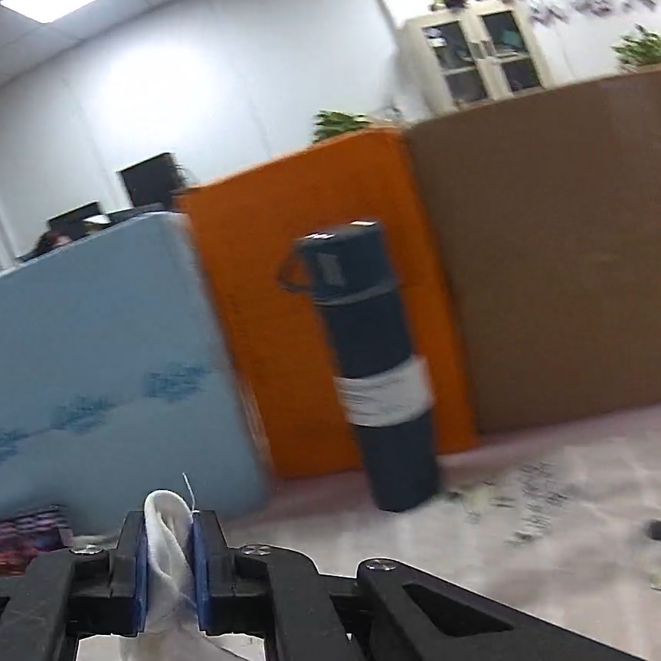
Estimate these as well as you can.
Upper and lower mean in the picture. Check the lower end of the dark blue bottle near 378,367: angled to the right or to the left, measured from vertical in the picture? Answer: right
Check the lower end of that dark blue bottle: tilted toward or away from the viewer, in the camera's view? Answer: away
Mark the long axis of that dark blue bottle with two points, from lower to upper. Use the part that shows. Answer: 412,508 and 335,227
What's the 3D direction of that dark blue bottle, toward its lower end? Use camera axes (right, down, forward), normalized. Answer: [0.29, 0.93, 0.24]
